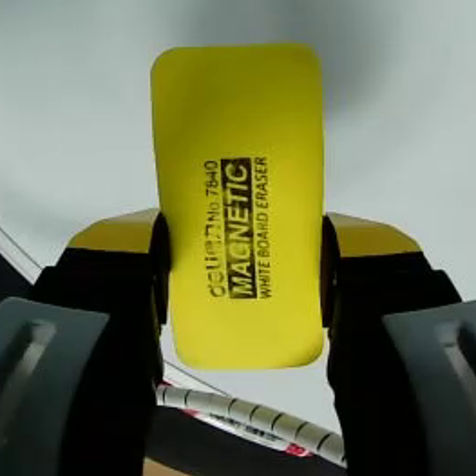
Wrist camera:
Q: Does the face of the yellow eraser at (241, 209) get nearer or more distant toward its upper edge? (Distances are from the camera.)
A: nearer
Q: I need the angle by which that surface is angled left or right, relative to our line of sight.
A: left by 2 degrees
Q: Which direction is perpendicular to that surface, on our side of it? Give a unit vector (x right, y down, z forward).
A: [-0.04, 0.33, -0.94]
